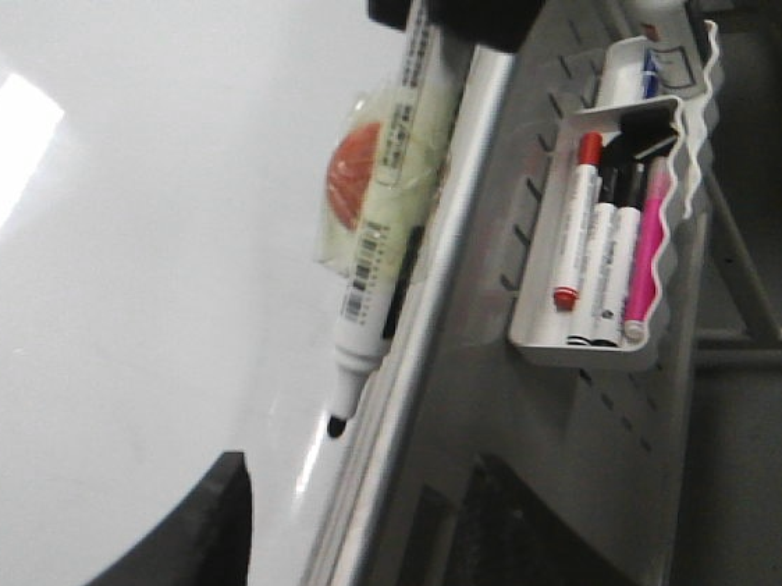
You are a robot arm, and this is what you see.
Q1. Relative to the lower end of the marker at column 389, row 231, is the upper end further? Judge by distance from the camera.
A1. no

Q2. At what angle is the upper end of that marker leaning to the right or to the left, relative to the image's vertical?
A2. to the right by 15°

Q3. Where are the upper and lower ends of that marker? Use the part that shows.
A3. column 447, row 6 and column 335, row 437

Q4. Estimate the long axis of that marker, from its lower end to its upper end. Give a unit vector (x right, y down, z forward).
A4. (0.25, -0.94, -0.23)

